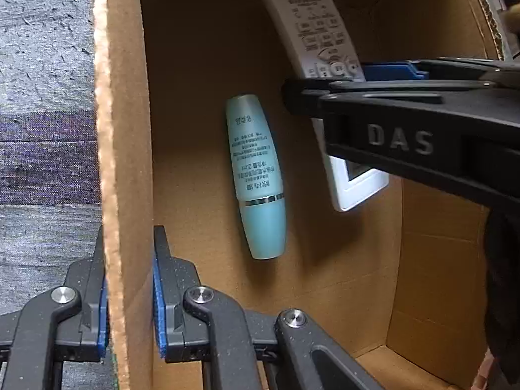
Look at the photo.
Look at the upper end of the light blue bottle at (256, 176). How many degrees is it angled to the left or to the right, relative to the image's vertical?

11° left.

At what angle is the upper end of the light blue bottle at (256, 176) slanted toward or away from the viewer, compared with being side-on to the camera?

1° toward.

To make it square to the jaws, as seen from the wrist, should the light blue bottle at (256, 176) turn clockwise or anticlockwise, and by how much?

Turn it 12° clockwise.

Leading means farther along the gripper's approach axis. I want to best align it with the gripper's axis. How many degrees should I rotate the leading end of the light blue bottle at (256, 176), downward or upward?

Turn it 67° down.

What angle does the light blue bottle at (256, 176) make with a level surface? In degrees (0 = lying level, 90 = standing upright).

3°.

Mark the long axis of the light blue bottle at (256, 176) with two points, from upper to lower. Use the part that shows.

(238, 96) and (269, 258)

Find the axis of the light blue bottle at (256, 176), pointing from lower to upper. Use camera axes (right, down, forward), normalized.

[-0.19, -0.98, -0.08]

